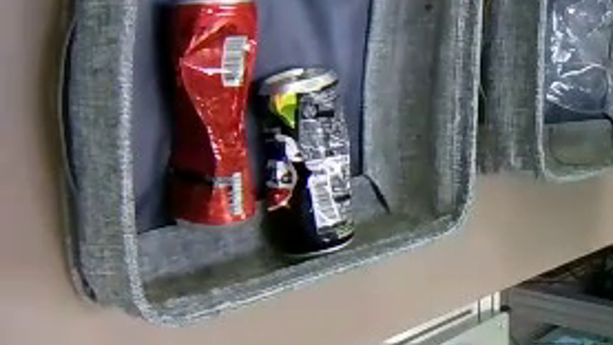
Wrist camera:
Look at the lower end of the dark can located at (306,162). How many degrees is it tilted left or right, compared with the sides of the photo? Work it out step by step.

Ends: lower (312,255); upper (303,68)
Result: 3 degrees right

